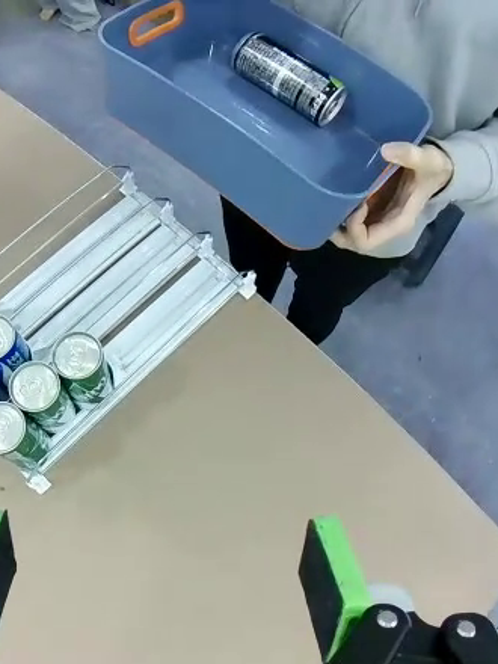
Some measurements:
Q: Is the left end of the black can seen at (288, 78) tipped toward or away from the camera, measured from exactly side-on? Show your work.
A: Ends: left (235, 47); right (339, 111)
Axis, right to left (right, down, forward): [-0.76, -0.64, 0.11]
Result: Away from the camera
